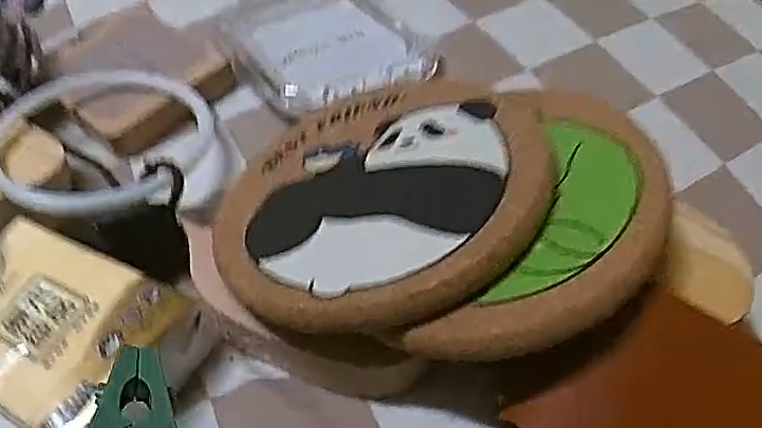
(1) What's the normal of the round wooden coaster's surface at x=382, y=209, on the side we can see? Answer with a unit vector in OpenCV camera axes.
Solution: [-0.31, -0.74, -0.60]
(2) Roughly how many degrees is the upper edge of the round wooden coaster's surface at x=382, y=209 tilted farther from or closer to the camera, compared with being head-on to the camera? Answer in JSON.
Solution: {"direction": "farther", "degrees": 51}
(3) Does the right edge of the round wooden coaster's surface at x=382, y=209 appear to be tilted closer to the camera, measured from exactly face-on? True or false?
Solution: True.
